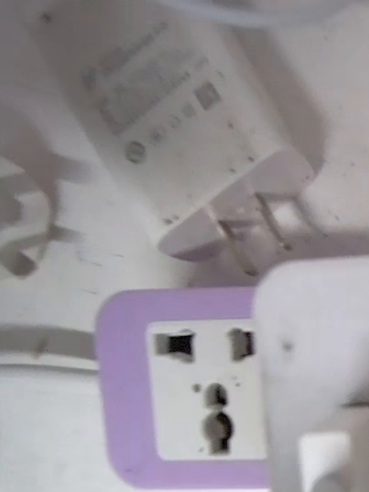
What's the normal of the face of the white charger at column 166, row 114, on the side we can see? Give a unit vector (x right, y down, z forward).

(-0.54, -0.18, -0.82)

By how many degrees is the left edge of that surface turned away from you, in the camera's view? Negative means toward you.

35

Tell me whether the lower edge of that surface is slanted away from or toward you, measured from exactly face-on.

toward me

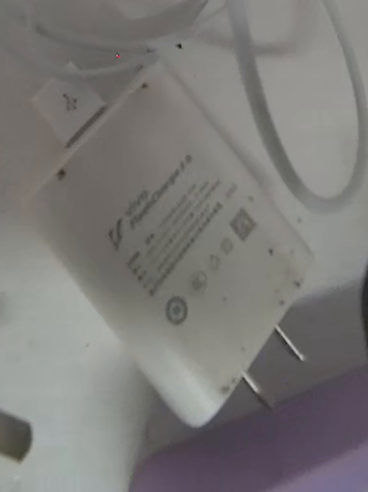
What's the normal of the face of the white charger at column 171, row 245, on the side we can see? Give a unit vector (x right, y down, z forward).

(0.38, 0.09, -0.92)

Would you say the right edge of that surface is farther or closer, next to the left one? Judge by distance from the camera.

farther

